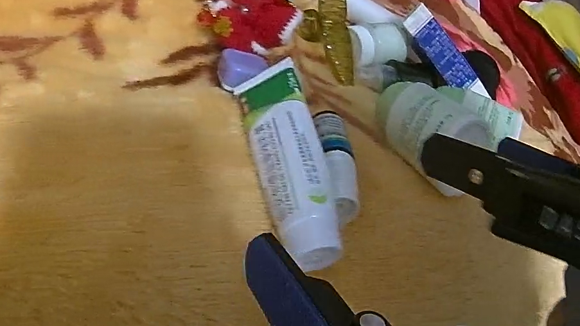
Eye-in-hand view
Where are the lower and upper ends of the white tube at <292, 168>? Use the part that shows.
<316, 270> and <259, 68>

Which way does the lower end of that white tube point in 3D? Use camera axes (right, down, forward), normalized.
[0.23, 0.73, -0.64]

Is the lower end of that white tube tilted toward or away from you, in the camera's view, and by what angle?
42° toward

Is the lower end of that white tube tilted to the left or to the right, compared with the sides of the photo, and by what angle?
16° right

